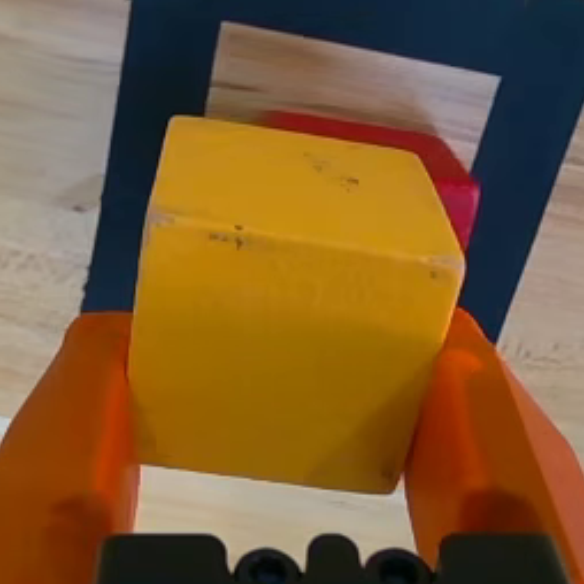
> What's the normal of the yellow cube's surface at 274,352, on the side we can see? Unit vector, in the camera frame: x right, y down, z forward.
[0.03, 0.44, -0.90]
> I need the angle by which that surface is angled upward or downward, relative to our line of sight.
down by 30 deg
